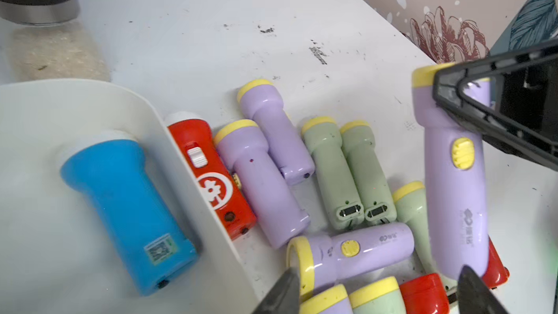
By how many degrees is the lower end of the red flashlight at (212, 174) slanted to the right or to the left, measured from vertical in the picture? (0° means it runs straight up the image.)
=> right by 28°
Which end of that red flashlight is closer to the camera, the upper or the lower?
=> lower
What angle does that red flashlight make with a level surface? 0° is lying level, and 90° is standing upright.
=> 8°
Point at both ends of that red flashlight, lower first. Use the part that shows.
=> (244, 233) and (178, 111)
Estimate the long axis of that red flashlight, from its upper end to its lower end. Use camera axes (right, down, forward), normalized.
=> x=0.50, y=0.80, z=-0.32
